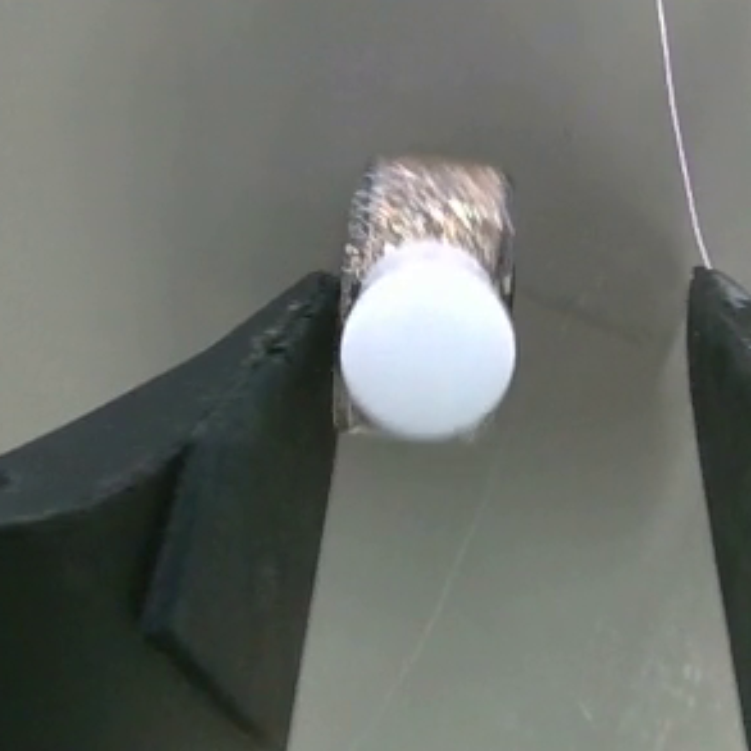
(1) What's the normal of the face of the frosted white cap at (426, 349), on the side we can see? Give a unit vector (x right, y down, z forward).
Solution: [-0.32, -0.35, -0.88]
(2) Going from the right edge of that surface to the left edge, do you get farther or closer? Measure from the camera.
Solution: Farther
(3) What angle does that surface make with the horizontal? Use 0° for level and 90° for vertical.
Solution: 36 deg
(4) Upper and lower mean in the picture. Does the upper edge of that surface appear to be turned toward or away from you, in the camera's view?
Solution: Away
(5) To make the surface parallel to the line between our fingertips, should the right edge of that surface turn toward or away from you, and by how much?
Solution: Turn it 11 deg away from me
